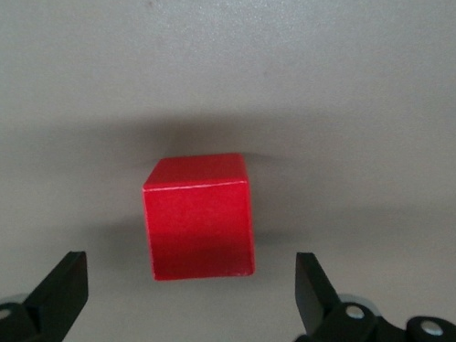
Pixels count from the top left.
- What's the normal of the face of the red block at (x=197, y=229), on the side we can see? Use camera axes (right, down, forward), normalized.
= x=0.02, y=0.25, z=-0.97
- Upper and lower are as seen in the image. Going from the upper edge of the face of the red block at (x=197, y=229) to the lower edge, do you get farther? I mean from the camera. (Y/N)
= Y
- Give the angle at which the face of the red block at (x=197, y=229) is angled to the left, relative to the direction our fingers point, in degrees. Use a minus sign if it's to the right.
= 1
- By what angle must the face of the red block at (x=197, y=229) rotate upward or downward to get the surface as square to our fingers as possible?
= Turn it up by 3°.
